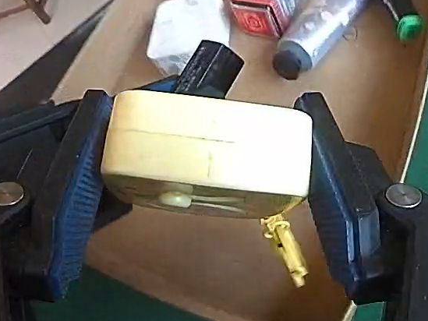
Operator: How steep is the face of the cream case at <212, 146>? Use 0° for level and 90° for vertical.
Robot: 31 deg
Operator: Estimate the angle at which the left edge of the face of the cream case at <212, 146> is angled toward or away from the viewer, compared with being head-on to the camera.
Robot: 3 deg toward
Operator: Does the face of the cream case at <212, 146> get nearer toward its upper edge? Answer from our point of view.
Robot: no
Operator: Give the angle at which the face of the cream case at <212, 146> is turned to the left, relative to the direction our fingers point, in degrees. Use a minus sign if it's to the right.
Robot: -3
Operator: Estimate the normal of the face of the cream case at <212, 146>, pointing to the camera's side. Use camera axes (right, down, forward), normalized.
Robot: (0.06, -0.18, -0.98)
